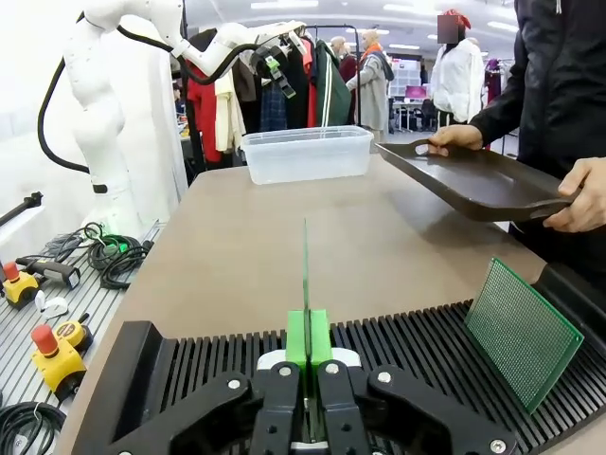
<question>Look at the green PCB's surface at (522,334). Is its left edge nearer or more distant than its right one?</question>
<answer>more distant</answer>
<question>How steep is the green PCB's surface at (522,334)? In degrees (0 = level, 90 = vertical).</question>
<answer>77 degrees</answer>
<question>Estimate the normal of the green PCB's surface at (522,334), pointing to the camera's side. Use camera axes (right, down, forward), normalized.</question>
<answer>(-0.98, -0.10, -0.18)</answer>
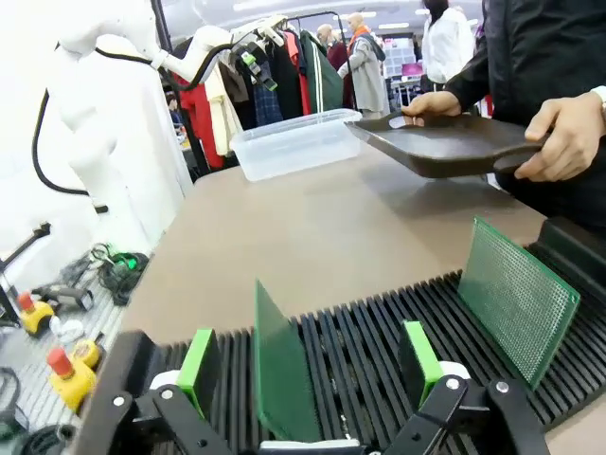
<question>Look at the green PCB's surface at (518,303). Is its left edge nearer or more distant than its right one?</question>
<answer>more distant</answer>
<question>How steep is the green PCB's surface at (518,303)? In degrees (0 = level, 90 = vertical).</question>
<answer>76 degrees</answer>
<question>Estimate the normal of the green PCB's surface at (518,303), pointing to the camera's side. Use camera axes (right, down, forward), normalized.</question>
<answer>(-0.99, 0.04, -0.13)</answer>
